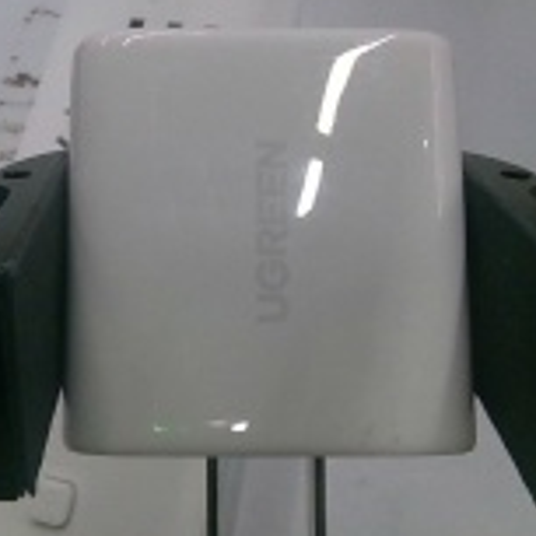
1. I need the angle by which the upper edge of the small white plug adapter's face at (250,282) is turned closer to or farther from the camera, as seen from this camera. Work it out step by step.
Normal (right, down, forward): (-0.07, 0.07, -1.00)
Result: 5° closer.
